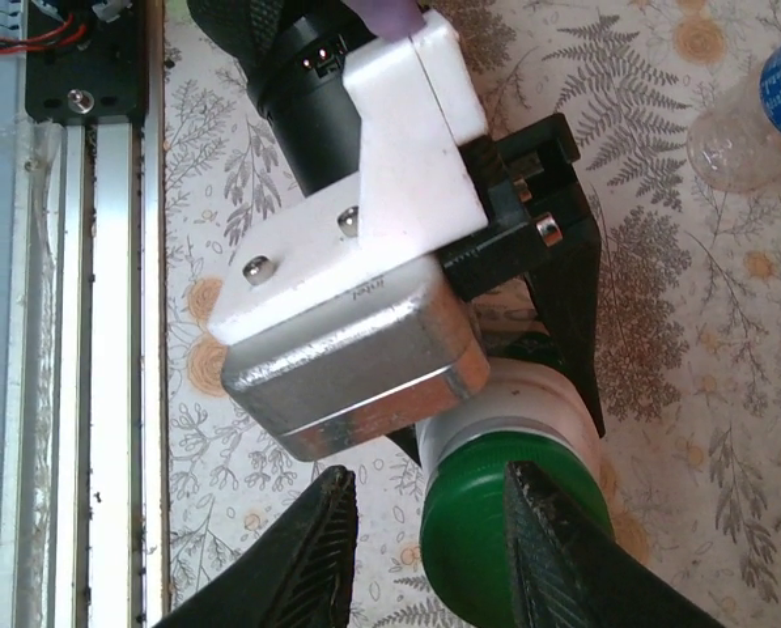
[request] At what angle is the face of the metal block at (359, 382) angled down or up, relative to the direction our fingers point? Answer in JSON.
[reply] {"direction": "down", "degrees": 8}
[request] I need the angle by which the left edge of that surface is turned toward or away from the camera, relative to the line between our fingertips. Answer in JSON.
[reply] {"direction": "toward", "degrees": 6}
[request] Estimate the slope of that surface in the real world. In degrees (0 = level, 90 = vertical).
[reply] 45 degrees
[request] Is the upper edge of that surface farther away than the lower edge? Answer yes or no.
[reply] no
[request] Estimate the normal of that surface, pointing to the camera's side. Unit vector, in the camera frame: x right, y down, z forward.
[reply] [0.06, 0.56, -0.82]
